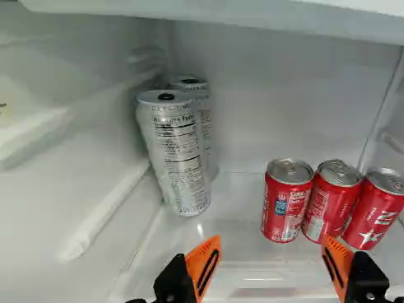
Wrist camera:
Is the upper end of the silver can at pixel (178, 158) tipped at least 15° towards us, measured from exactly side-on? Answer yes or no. Yes
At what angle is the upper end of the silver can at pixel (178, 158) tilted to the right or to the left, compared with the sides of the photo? Left by 14°
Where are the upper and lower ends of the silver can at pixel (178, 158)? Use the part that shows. (161, 90) and (192, 215)
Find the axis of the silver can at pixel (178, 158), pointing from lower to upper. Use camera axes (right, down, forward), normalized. (-0.10, -0.89, -0.44)
